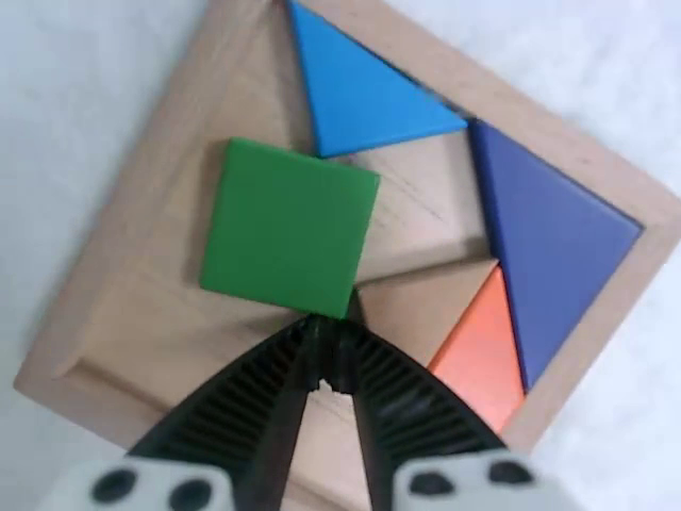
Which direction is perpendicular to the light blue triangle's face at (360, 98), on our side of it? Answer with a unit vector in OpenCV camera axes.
[0.03, 0.16, -0.99]
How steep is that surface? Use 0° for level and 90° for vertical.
1 deg
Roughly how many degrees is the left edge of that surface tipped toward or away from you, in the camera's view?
toward me by 4 deg
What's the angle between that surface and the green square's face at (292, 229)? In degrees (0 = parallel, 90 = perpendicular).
2 deg
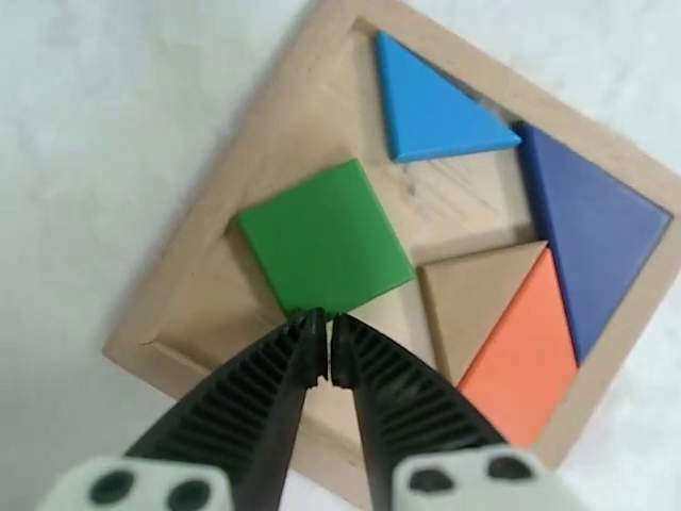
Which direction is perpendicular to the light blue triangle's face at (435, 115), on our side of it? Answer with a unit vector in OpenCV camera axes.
[0.05, -0.01, -1.00]
